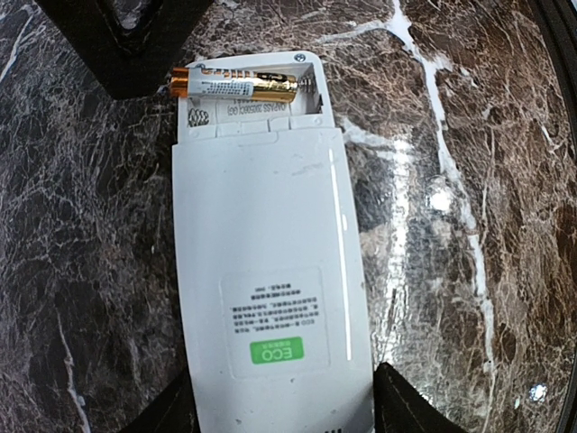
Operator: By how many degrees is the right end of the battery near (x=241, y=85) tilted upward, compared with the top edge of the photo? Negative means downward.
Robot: -4
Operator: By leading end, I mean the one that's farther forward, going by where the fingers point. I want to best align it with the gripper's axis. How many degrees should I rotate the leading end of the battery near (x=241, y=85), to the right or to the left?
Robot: turn it 73° left
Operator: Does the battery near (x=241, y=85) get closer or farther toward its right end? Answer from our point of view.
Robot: farther
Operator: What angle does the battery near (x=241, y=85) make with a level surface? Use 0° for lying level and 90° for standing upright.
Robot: 16°
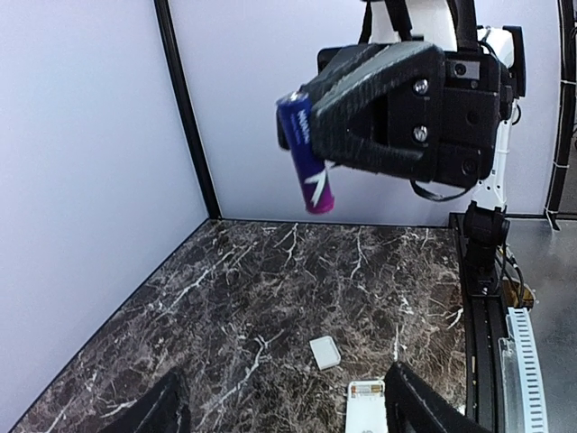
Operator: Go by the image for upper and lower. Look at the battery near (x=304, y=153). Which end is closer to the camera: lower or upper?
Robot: upper
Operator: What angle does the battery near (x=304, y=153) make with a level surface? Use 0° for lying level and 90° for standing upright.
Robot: 82°
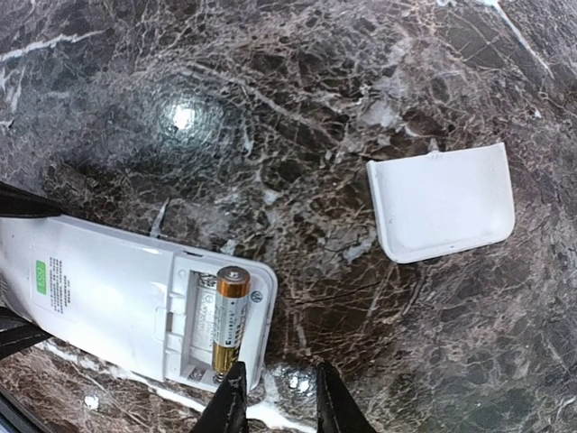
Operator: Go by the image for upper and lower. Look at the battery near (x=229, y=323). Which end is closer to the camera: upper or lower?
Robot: upper
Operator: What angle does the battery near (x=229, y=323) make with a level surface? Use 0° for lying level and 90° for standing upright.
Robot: 17°
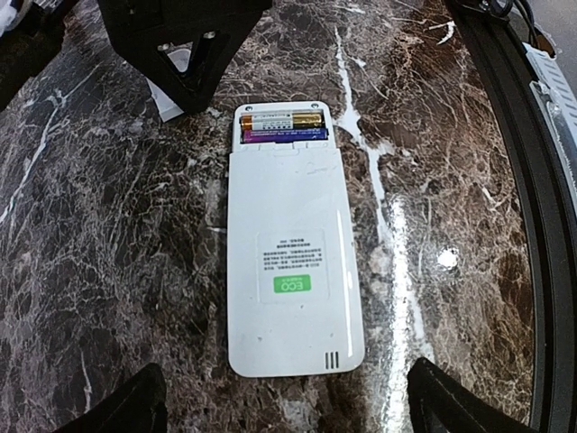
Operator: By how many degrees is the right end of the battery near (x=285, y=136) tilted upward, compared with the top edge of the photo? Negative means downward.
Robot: 3
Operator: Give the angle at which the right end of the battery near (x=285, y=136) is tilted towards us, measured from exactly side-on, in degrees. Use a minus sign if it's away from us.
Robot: -1
